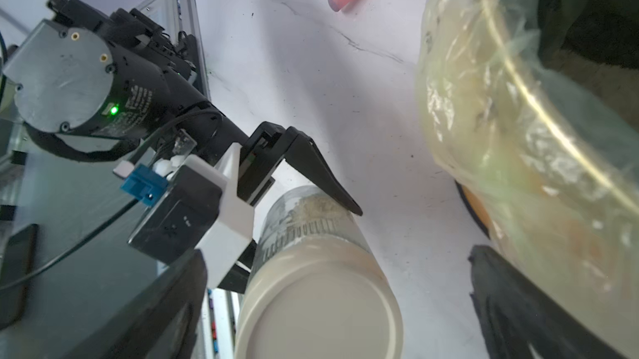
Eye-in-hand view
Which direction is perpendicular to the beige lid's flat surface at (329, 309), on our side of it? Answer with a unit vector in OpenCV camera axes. (0.08, 0.26, -0.96)
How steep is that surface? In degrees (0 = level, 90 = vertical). 37 degrees
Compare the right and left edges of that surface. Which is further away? right
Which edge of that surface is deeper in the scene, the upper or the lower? lower
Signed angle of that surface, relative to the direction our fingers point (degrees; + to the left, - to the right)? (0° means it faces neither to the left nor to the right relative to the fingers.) -9
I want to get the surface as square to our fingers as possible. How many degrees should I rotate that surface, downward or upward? turn it down by 25 degrees
